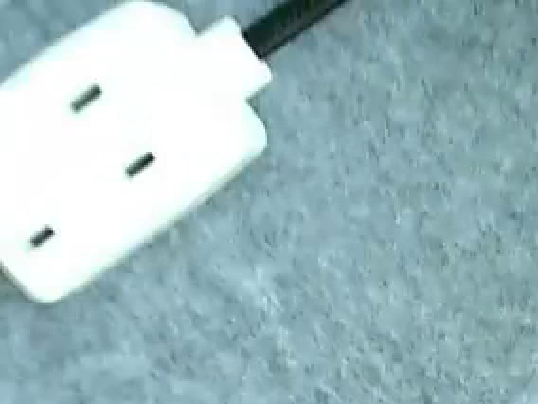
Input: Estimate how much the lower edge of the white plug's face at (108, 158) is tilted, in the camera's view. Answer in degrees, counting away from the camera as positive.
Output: 3
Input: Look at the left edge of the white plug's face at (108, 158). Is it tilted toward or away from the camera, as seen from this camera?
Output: Away
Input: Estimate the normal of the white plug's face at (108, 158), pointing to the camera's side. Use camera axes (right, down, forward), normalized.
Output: [-0.18, 0.07, -0.98]
